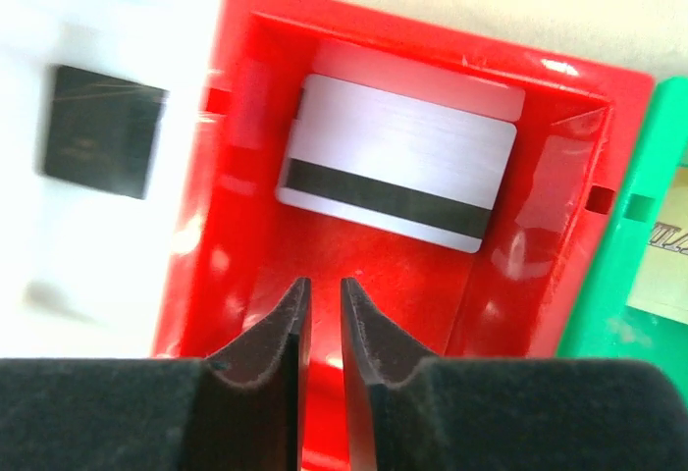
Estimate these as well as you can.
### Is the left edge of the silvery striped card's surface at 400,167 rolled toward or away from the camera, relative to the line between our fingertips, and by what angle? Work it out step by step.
Normal (right, down, forward): x=-0.07, y=0.15, z=-0.99
Line between the fingertips: x=1.00, y=0.00, z=0.03
Result: 6 deg away

